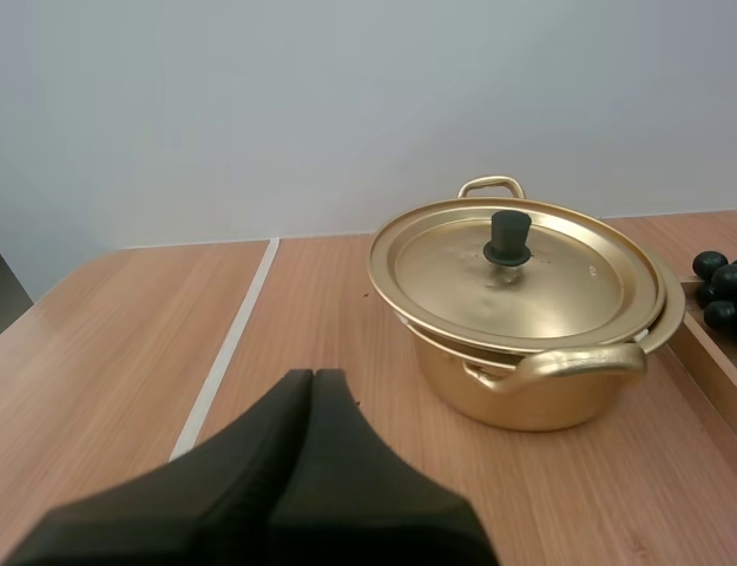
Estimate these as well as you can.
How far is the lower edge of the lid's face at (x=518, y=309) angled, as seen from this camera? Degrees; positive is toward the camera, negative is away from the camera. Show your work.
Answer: Normal (right, down, forward): x=-0.08, y=-0.83, z=-0.56
Result: 53
